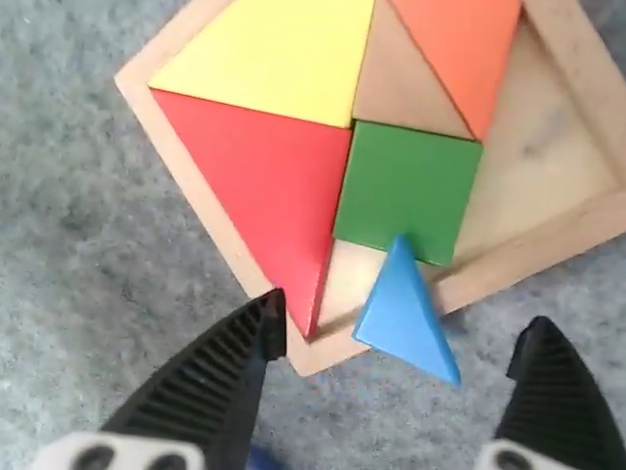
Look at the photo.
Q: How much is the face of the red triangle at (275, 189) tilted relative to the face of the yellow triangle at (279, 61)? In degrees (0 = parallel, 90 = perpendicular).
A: 3°
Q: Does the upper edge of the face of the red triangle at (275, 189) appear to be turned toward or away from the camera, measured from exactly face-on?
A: Toward the camera
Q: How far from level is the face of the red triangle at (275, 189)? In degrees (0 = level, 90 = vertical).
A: 5°
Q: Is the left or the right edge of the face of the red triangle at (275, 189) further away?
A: The left edge
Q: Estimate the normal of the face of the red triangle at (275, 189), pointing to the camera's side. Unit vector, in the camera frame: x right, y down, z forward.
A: [-0.32, 0.23, -0.92]
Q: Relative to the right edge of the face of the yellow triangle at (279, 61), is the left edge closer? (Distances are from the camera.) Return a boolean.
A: False
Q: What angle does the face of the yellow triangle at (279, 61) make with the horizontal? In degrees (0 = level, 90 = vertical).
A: 8°
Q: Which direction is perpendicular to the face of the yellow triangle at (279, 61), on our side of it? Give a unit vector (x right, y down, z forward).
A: [-0.33, 0.29, -0.90]
